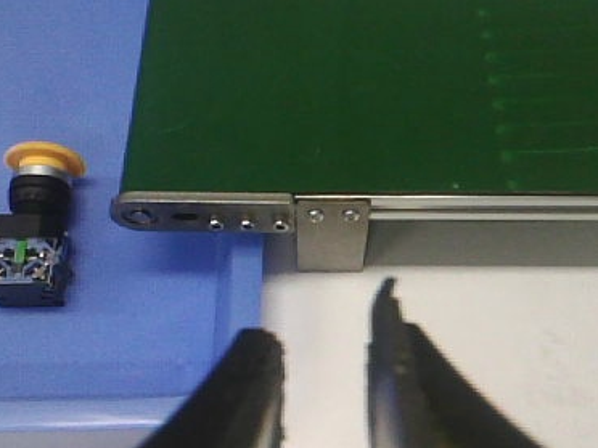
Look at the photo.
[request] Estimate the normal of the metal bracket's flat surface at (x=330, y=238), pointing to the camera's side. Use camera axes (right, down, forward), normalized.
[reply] x=0.02, y=0.87, z=-0.49
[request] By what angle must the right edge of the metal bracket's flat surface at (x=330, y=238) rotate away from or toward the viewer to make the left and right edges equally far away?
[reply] Turn it toward the viewer by 5 degrees.
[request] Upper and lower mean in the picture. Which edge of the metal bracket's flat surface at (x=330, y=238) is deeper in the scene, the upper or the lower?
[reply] Lower.
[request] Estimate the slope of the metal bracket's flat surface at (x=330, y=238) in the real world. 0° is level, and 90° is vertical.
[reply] 90 degrees.
